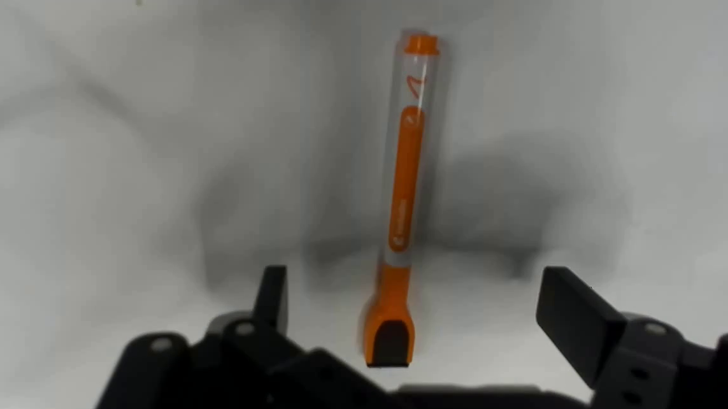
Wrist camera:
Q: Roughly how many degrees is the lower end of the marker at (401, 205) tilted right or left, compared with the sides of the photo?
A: 6° left
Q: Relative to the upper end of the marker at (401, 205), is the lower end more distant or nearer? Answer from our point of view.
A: More distant
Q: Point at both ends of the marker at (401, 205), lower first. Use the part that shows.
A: (383, 368) and (419, 34)
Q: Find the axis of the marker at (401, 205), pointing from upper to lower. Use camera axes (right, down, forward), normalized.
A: [-0.06, 0.93, 0.37]
